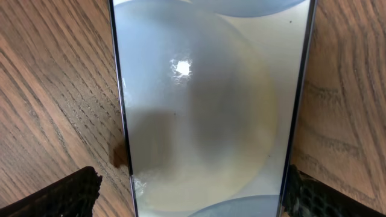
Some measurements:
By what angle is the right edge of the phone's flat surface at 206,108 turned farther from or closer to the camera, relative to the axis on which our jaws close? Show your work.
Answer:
Normal (right, down, forward): [-0.04, 0.31, -0.95]
Line between the fingertips: [1.00, 0.01, 0.00]
Result: 2° closer
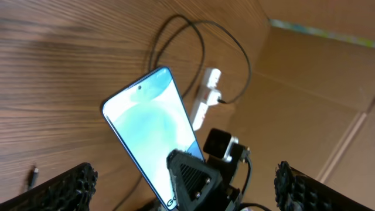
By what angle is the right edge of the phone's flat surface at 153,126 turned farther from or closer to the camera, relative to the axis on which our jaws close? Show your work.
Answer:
Normal (right, down, forward): [0.68, 0.19, -0.71]
Line between the fingertips: [1.00, 0.01, 0.00]
Result: 43° farther
